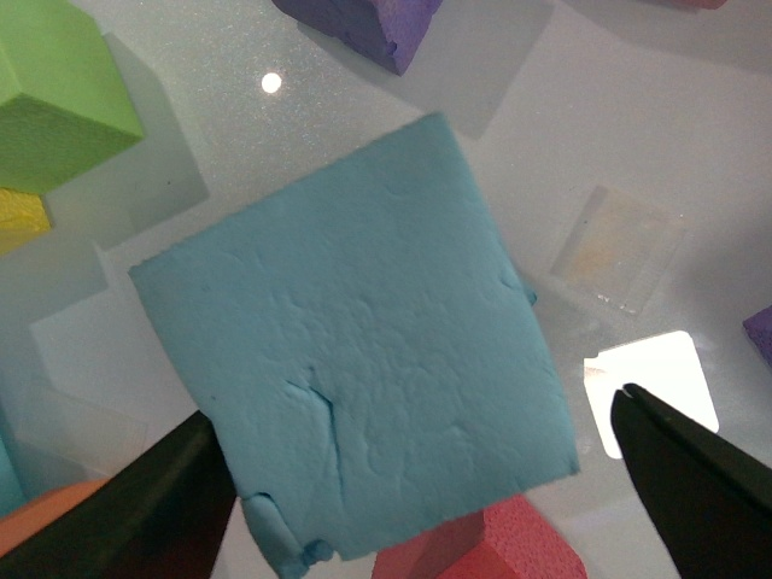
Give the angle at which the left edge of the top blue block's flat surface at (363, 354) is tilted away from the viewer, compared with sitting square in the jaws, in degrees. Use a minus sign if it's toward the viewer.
9
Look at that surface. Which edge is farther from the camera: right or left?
left
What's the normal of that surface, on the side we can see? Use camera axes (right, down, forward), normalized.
[-0.15, 0.02, -0.99]
